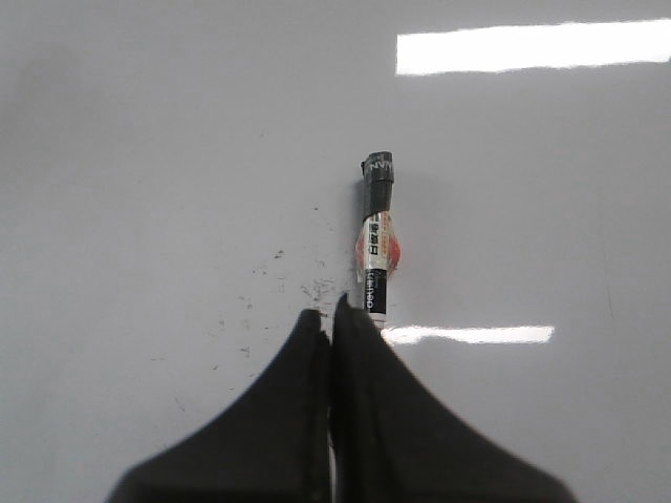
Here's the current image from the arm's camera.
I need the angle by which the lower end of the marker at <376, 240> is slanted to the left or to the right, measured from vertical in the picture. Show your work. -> Ends: lower <373, 328>; upper <379, 151>
Result: Left by 2 degrees.
